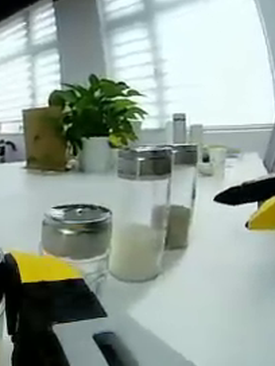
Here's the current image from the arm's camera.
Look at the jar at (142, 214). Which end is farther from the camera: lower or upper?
lower
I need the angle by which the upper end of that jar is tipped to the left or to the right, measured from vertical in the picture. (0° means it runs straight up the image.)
5° right
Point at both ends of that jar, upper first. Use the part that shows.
(144, 146) and (133, 281)
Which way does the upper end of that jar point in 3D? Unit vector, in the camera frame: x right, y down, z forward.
[0.01, -0.99, -0.11]
